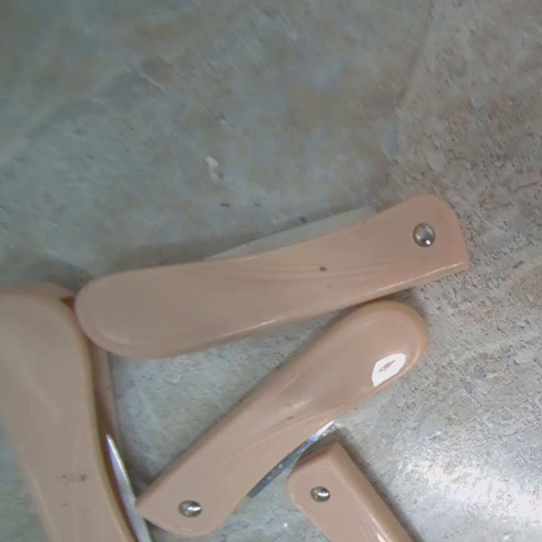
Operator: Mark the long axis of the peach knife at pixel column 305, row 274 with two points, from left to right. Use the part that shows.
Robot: column 88, row 338 and column 461, row 228
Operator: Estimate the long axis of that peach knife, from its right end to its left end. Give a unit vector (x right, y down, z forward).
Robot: (-0.89, 0.33, 0.32)
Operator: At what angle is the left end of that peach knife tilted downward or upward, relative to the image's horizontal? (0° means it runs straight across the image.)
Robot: 16 degrees down
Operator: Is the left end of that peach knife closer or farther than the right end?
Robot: farther
